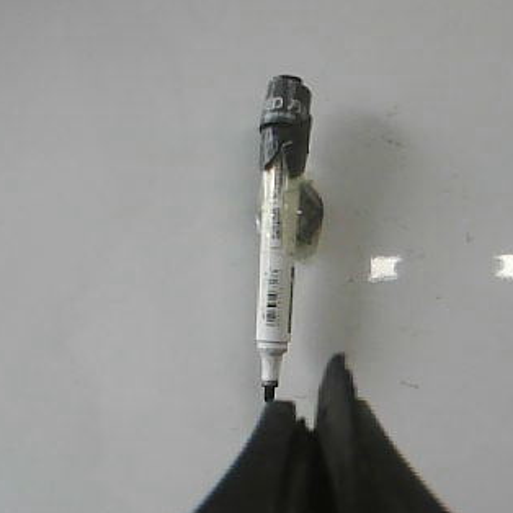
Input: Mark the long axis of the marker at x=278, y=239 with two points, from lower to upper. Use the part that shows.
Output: x=268, y=401 and x=287, y=75
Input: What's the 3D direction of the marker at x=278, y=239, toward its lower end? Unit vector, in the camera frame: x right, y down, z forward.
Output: [-0.06, 0.99, 0.14]
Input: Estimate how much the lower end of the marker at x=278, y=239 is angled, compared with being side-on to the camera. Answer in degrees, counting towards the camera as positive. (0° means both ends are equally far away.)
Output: -7
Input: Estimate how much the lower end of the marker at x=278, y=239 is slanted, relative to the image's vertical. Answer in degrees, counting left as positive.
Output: 3
